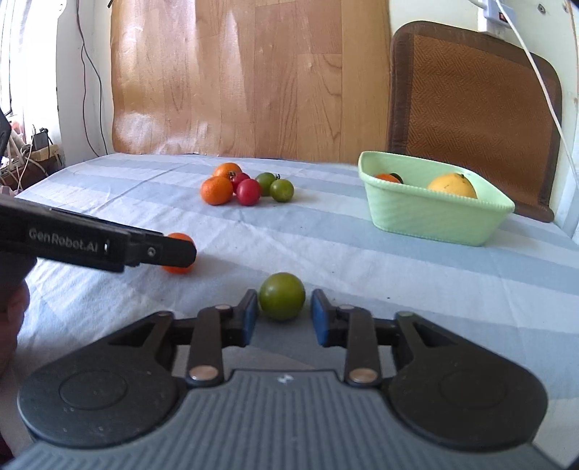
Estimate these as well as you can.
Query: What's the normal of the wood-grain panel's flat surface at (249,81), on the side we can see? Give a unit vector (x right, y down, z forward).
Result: x=-0.33, y=0.46, z=-0.82
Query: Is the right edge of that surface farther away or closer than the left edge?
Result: closer
